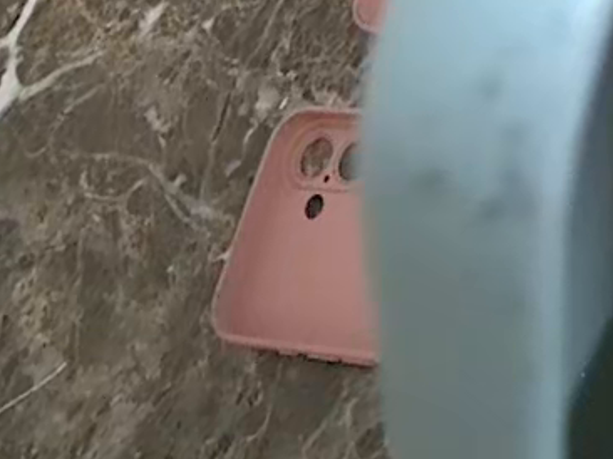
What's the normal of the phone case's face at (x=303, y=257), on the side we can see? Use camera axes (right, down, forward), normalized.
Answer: (-0.54, -0.31, -0.78)
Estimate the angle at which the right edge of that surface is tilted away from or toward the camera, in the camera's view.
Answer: toward the camera by 34°
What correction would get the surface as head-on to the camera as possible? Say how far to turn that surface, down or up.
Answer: turn it down by 20°
